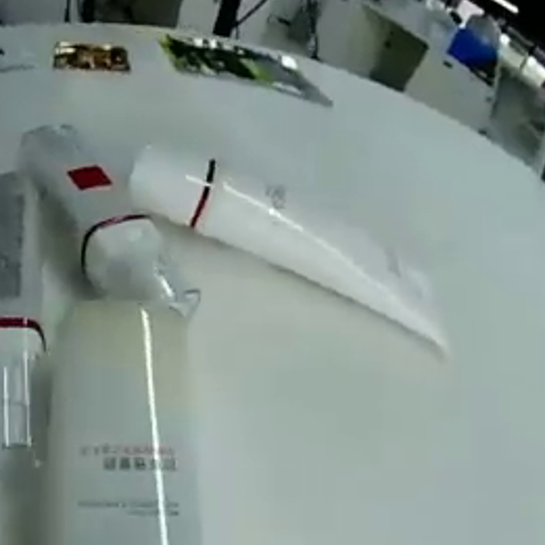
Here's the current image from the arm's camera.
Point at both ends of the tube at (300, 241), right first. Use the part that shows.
(459, 330) and (130, 176)

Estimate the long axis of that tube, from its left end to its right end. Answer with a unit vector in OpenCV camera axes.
(0.86, 0.34, 0.38)

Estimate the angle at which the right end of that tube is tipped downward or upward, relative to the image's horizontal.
downward by 25°

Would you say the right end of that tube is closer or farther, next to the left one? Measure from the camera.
farther

